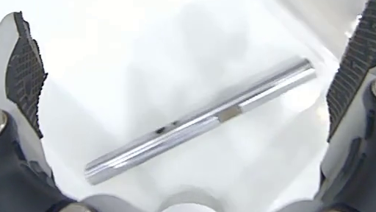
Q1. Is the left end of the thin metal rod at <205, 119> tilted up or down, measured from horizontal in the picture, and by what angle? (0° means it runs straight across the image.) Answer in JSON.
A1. {"direction": "down", "degrees": 26}

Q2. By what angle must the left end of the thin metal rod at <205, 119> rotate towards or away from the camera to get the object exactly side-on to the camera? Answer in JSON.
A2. {"turn": "towards", "degrees": 10}

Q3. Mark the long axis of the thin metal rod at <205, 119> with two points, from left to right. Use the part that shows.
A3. <84, 176> and <313, 67>

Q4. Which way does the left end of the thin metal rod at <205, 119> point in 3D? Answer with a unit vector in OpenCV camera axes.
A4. (-0.90, 0.41, 0.18)

